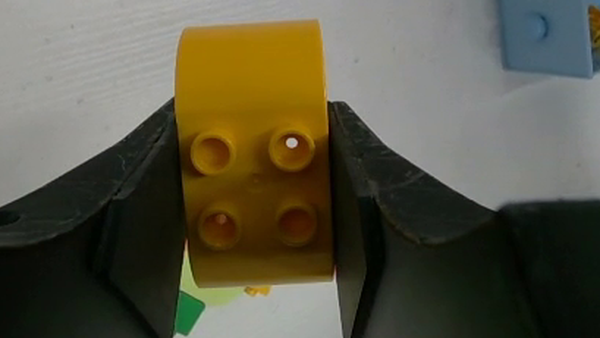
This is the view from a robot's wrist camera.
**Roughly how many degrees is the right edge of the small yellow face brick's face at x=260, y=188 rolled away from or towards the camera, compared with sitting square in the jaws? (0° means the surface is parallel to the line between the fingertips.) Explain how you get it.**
Normal (right, down, forward): x=-0.01, y=0.27, z=-0.96
Line between the fingertips: x=1.00, y=-0.01, z=0.03
Result: Towards by 2 degrees

